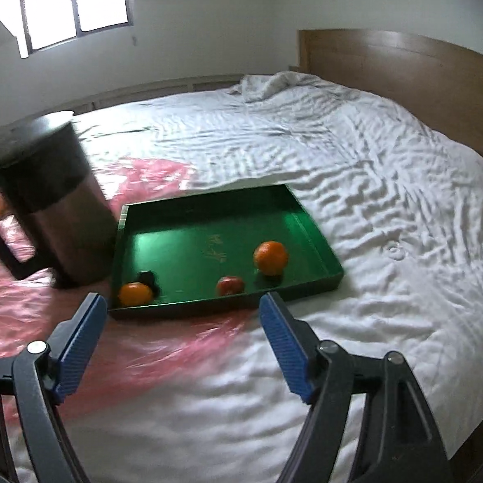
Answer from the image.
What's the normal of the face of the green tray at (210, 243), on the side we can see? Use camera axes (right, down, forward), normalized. x=0.03, y=-0.73, z=-0.68
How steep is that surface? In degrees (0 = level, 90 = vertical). 1 deg
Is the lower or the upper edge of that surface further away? Upper
